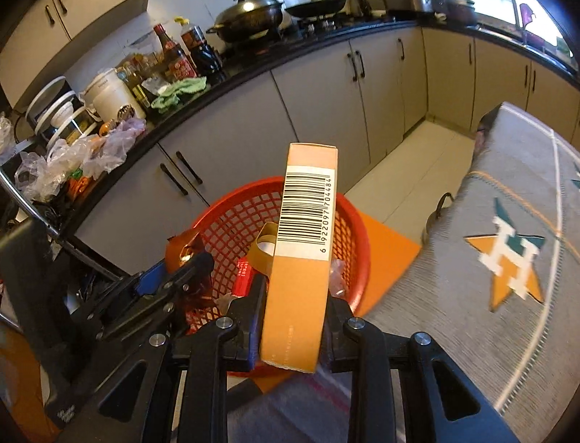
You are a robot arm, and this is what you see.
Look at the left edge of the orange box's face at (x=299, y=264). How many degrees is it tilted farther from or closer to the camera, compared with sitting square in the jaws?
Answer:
7 degrees farther
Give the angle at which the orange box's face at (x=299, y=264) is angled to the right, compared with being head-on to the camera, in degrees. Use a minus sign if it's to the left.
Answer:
-4
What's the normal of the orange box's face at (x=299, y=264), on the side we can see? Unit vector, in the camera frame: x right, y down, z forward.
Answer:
x=-0.11, y=-0.27, z=-0.96
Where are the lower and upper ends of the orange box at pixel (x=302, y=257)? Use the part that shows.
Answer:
(x=285, y=369) and (x=315, y=144)
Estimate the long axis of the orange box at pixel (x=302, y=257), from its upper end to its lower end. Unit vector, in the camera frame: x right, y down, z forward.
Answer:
x=-0.14, y=0.96, z=-0.26
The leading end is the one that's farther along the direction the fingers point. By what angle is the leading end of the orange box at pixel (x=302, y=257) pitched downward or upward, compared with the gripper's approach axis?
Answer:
60 degrees up
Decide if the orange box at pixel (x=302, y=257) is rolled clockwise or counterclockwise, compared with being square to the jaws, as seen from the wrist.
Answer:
CW
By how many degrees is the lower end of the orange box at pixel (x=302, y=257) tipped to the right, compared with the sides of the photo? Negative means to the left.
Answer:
-8
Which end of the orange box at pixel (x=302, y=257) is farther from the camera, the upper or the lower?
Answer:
upper
